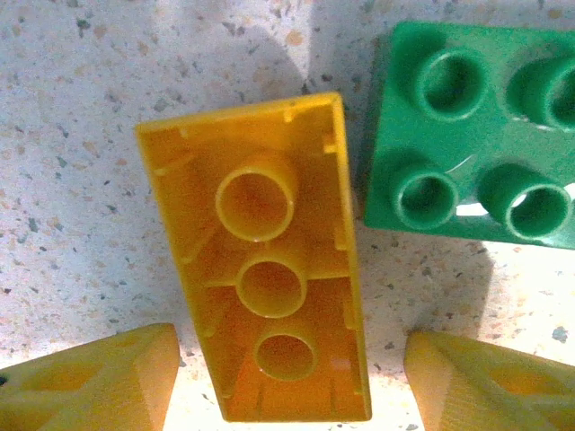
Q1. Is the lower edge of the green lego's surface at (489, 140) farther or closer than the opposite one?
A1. Farther

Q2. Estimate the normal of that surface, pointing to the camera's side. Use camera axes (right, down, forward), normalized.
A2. x=-0.10, y=0.39, z=-0.92

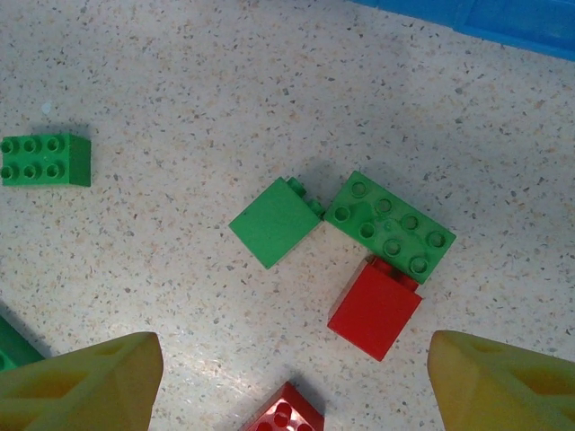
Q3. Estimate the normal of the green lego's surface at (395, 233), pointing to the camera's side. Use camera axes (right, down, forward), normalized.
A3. x=-0.14, y=-0.03, z=-0.99

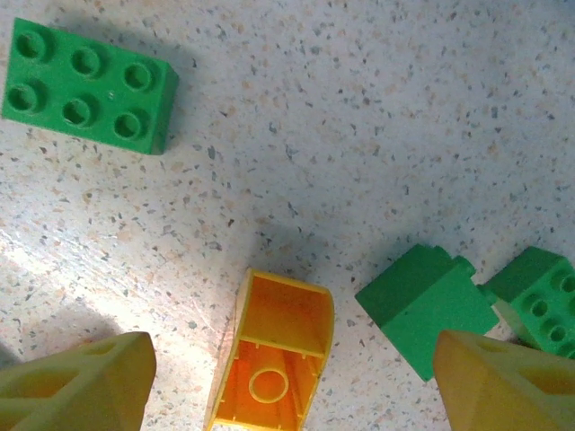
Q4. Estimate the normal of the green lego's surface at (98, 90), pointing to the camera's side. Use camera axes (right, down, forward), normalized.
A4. x=0.12, y=0.18, z=-0.98

